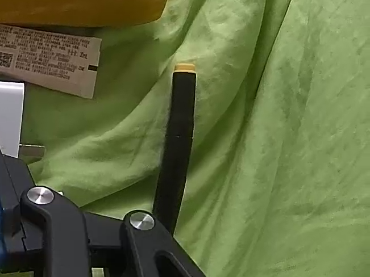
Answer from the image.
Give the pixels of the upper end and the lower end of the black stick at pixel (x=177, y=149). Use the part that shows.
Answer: (x=184, y=63) and (x=159, y=233)
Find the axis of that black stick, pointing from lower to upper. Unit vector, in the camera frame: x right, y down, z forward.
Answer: x=0.09, y=-0.99, z=0.08
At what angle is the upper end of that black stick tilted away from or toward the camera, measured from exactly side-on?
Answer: 3 deg away.
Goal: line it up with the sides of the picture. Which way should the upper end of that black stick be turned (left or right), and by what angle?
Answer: Turn it 8 deg left.
